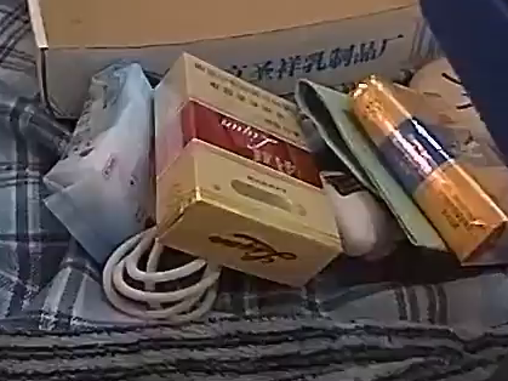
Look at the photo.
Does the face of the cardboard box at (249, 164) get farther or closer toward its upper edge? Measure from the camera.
farther

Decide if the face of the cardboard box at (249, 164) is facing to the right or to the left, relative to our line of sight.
right

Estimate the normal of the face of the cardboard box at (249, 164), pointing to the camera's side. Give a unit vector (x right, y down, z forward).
(0.56, -0.67, -0.49)

